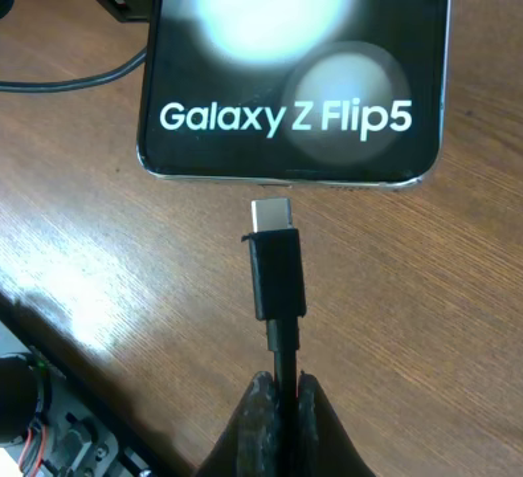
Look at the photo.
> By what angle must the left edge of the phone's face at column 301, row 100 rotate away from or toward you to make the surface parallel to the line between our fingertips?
Turn it toward me by 12 degrees.
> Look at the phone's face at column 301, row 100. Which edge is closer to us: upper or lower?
The lower edge.
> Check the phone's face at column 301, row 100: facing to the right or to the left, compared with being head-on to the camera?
To the left.
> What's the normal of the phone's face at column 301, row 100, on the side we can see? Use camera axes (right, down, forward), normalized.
(-0.28, -0.07, -0.96)
